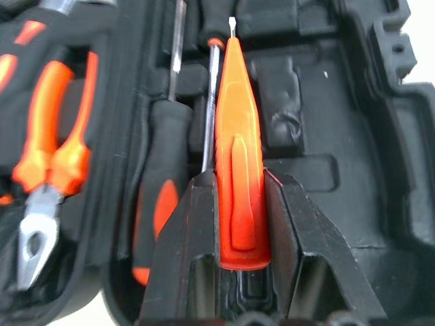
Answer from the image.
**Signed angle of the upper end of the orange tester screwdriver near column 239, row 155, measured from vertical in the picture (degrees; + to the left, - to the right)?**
3

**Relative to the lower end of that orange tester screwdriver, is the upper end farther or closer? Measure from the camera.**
farther

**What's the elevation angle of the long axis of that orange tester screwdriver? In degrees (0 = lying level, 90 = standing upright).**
7 degrees

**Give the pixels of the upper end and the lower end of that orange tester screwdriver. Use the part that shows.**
column 232, row 37 and column 246, row 270

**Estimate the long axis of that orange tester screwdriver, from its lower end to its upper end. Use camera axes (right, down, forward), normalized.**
(-0.01, -0.87, 0.49)

